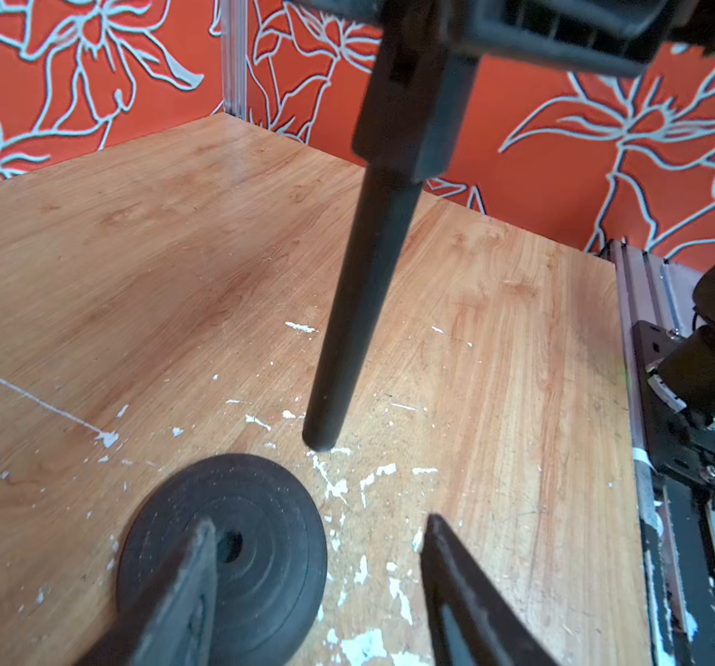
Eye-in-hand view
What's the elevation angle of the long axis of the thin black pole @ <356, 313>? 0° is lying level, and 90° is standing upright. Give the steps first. Ends: upper <397, 171>; lower <316, 450>
Axis, lower to upper (right, down, forward): [0.25, -0.79, -0.56]
Up: [0.21, -0.70, -0.68]
Result: 81°
